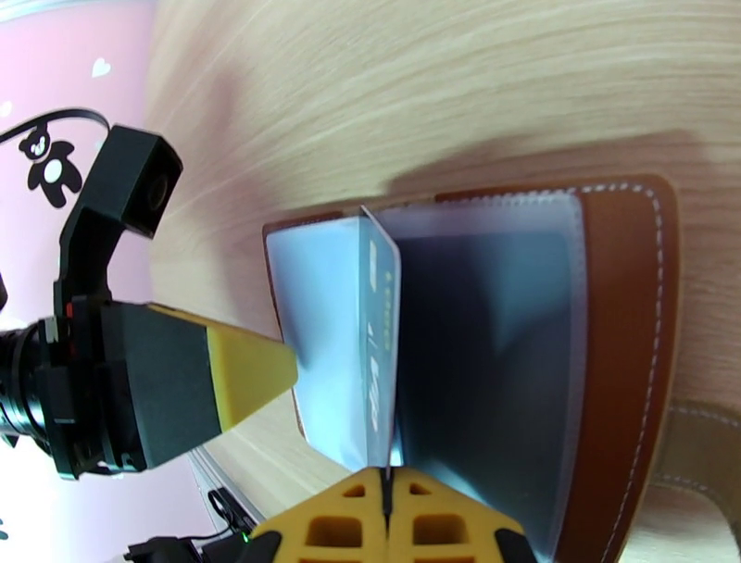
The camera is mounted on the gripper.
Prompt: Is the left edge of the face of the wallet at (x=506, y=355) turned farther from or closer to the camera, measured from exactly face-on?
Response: Farther.

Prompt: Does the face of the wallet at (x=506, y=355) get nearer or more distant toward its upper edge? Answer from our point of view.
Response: Nearer.

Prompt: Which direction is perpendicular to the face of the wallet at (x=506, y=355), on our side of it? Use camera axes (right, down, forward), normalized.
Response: (-0.74, 0.09, -0.66)

